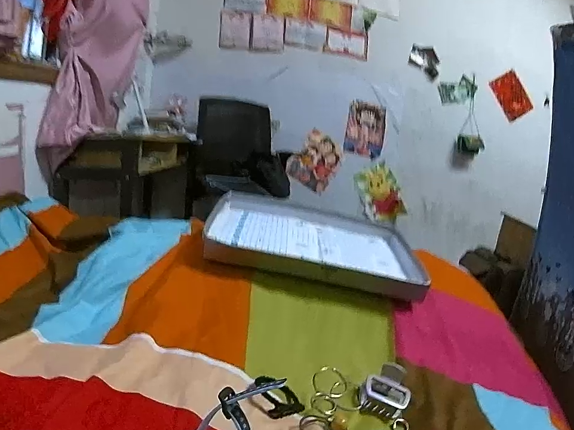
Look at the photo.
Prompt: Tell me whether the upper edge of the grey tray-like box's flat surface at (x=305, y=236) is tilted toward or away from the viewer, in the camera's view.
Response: away from the viewer

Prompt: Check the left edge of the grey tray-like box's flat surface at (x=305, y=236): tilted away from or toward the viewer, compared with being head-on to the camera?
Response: toward the viewer

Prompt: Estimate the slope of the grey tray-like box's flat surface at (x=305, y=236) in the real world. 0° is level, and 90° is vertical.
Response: 10°

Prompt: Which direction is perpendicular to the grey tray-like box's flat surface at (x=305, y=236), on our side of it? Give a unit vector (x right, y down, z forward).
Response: (0.19, -0.92, -0.35)

